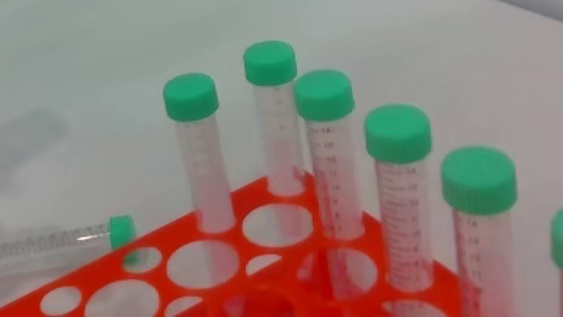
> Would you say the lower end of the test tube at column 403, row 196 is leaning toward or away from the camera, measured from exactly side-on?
Away.
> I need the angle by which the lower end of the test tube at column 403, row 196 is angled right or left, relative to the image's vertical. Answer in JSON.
{"direction": "right", "degrees": 5}
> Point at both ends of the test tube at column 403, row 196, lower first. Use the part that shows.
column 412, row 293 and column 395, row 105
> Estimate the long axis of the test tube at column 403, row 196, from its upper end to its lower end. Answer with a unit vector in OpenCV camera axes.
x=0.10, y=0.79, z=0.60
